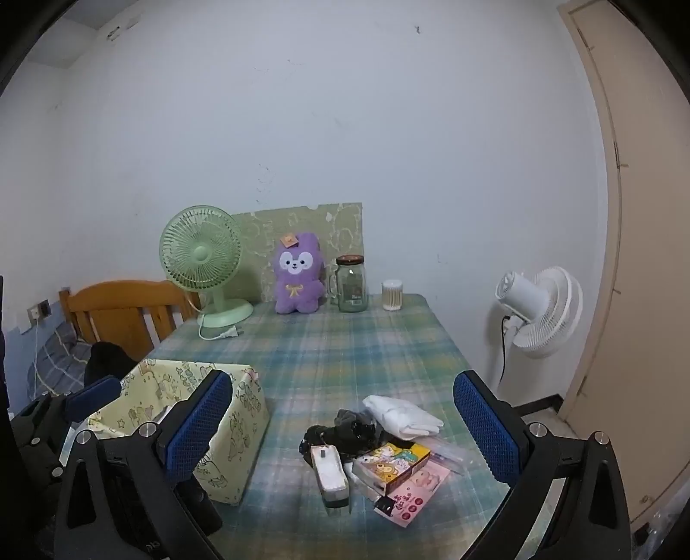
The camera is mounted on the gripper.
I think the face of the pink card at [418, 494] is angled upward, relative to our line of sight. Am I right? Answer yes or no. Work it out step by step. Normal (right, down, forward): (-0.03, -0.95, -0.30)
Result: yes
